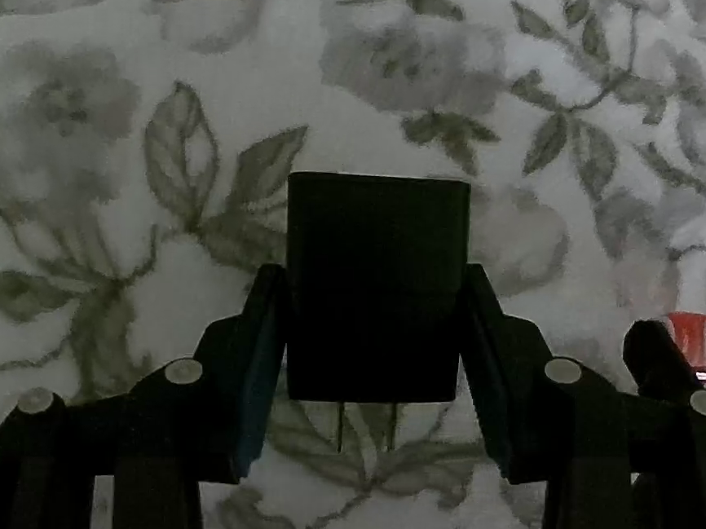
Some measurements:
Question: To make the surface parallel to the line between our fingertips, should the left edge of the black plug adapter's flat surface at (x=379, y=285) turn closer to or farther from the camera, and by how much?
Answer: turn it 1 degree farther from the camera

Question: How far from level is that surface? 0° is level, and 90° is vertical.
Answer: 21 degrees

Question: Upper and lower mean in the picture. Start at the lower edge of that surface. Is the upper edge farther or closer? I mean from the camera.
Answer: closer

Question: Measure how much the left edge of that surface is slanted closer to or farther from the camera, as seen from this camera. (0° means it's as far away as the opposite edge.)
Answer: 4 degrees closer

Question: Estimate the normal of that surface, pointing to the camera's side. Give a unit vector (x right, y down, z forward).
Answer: x=0.01, y=0.17, z=-0.98

